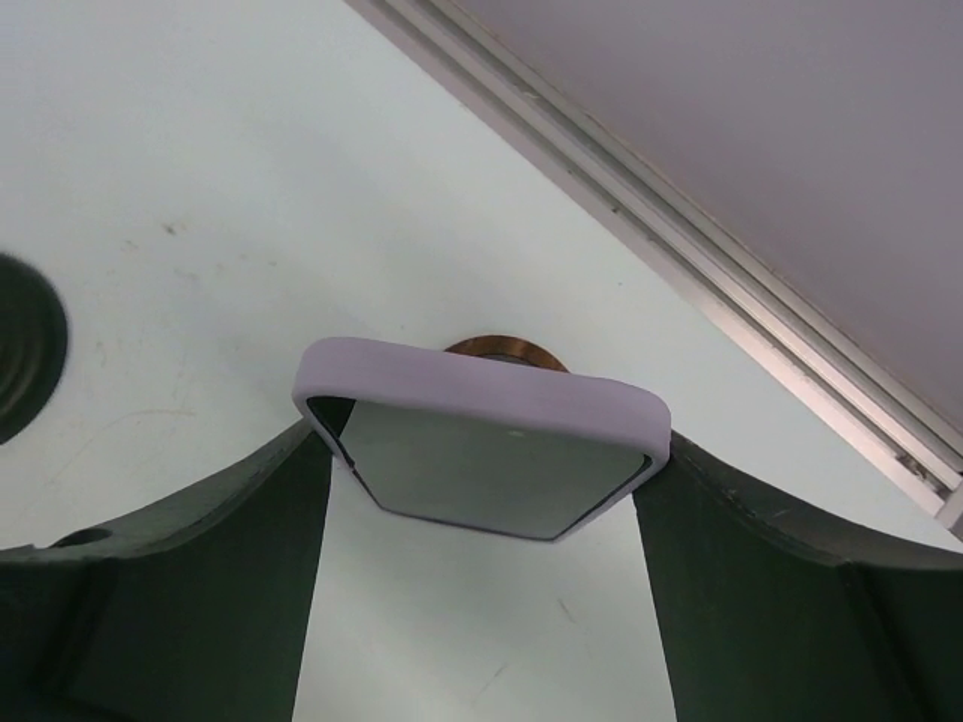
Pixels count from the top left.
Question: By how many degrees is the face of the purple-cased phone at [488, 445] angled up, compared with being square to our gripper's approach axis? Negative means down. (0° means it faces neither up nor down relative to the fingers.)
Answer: -15

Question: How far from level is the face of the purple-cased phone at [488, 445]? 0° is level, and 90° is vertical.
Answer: 80 degrees

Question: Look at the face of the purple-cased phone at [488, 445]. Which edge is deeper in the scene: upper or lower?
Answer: lower

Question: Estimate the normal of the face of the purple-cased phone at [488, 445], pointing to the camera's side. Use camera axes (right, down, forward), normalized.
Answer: [-0.14, 0.90, -0.41]

